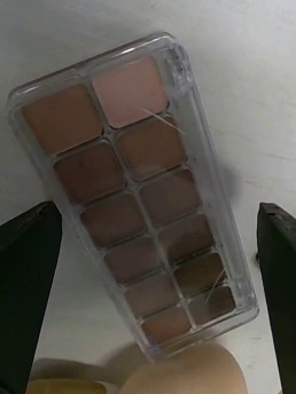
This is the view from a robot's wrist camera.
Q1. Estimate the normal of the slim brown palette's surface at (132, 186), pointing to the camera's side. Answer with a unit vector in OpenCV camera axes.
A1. [0.21, 0.57, -0.80]

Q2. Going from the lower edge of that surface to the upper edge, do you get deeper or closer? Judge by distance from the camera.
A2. Closer.

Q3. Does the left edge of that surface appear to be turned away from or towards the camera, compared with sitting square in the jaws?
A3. Towards.

